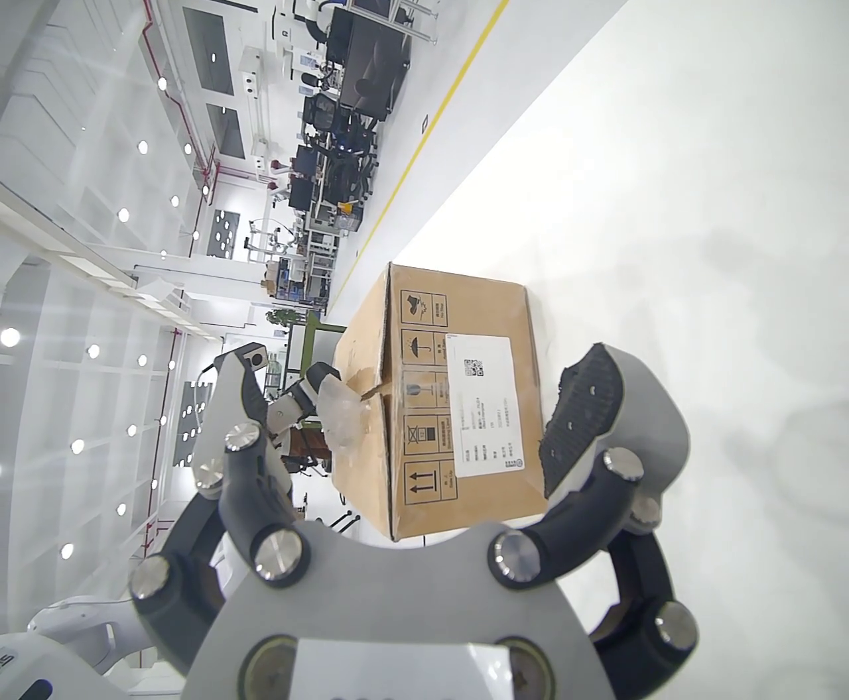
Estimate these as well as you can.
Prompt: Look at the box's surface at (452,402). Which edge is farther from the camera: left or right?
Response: The right edge

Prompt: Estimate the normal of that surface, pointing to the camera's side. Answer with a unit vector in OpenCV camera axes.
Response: x=0.35, y=-0.14, z=-0.92

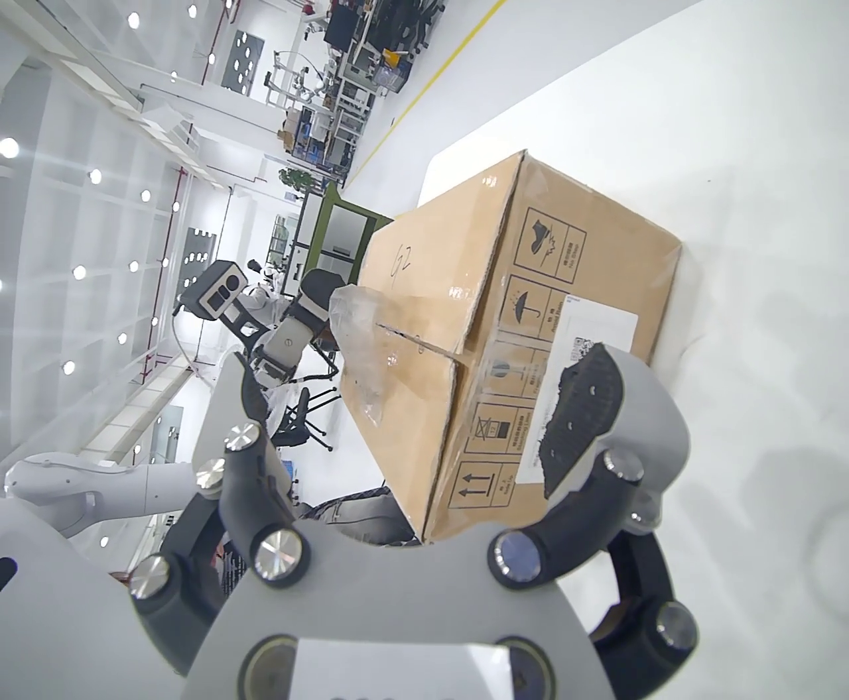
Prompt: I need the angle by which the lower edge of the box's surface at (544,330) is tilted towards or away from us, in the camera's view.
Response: 14° away from us

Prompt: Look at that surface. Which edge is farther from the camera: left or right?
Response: The right edge

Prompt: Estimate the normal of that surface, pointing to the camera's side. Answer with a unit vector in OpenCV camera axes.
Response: x=0.35, y=0.24, z=-0.90

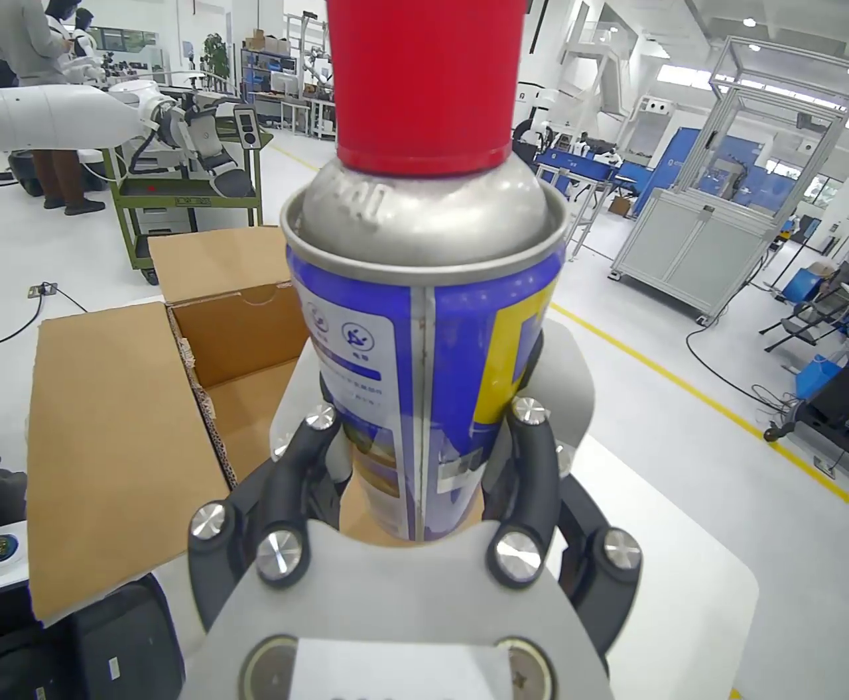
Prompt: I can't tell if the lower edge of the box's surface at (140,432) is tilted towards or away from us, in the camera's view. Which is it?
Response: Towards us

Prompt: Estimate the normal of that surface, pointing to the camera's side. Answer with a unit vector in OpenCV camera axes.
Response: x=0.24, y=-0.77, z=-0.59

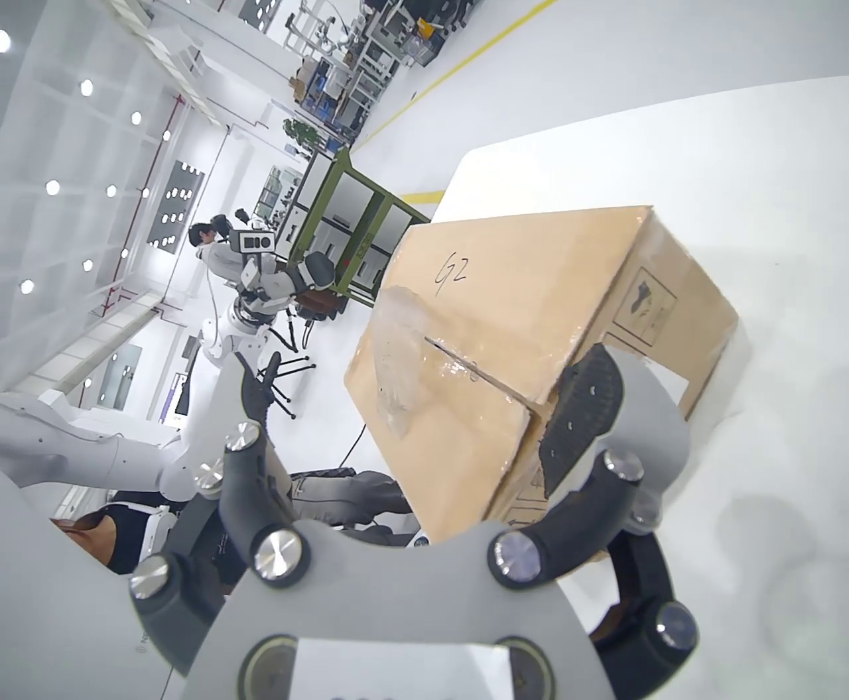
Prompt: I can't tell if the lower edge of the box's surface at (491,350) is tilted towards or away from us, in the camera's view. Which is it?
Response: Towards us

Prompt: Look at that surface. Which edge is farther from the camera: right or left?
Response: The left edge

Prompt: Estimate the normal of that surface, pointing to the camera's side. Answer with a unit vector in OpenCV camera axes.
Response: x=-0.81, y=-0.26, z=-0.52

